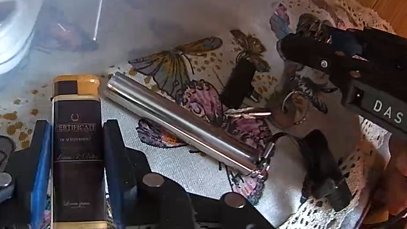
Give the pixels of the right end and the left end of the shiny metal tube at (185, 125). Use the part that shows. (260, 169) and (108, 81)
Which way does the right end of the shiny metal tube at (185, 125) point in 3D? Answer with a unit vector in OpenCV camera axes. (0.86, 0.49, 0.13)
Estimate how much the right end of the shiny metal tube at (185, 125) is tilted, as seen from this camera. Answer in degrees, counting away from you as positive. 6
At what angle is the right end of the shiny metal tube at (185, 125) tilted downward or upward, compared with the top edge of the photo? 30 deg down
